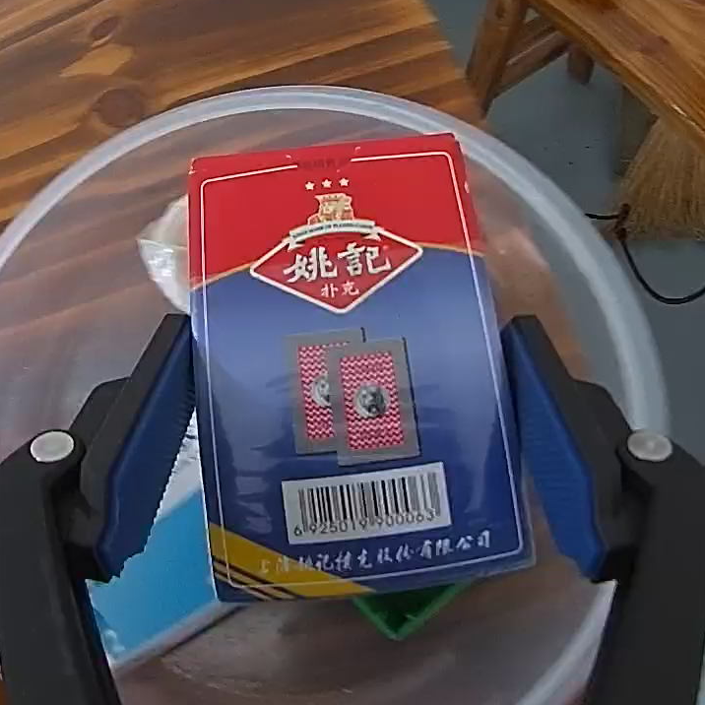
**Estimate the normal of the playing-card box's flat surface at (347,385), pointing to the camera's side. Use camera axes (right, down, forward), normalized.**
x=-0.03, y=-0.15, z=-0.99

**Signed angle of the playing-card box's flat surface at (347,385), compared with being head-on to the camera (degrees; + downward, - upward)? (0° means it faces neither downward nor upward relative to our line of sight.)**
-6

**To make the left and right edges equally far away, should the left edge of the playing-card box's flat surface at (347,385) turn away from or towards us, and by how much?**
turn it towards us by 2°

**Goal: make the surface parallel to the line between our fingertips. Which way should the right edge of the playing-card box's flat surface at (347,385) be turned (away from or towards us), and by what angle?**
turn it away from us by 2°

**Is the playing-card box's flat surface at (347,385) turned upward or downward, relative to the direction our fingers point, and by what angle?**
up by 41°

